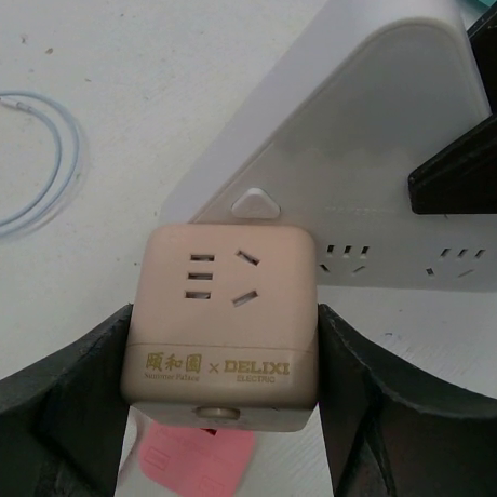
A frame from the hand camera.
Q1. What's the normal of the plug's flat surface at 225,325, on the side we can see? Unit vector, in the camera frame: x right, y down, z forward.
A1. x=-0.02, y=-0.51, z=-0.86

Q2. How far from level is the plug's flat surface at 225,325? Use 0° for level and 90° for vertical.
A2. 15°.

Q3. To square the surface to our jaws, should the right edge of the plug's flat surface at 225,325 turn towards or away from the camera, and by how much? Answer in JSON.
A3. {"turn": "away", "degrees": 2}

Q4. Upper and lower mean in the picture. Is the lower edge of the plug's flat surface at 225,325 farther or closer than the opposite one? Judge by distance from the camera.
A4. Closer.

